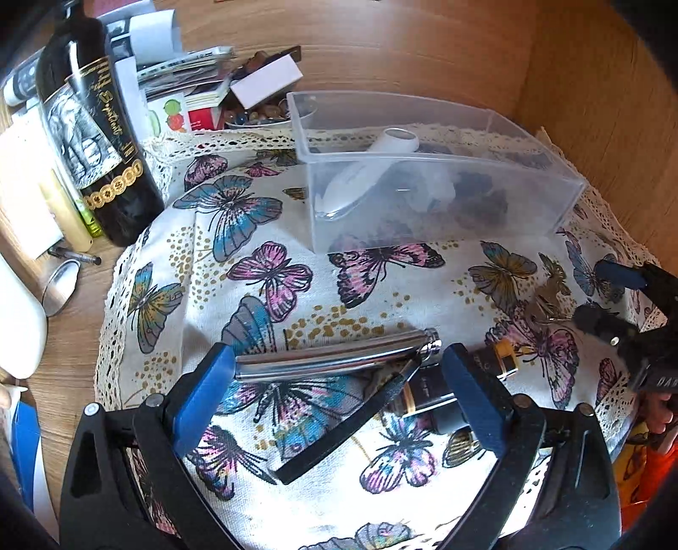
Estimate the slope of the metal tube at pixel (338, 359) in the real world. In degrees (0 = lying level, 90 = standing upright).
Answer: 1°
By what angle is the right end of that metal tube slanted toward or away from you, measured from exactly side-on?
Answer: Away by 6°
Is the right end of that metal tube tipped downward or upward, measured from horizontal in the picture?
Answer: Up
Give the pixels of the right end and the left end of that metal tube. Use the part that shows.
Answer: (440, 336) and (234, 372)
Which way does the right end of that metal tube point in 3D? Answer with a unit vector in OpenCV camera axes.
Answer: x=0.98, y=-0.14, z=0.15
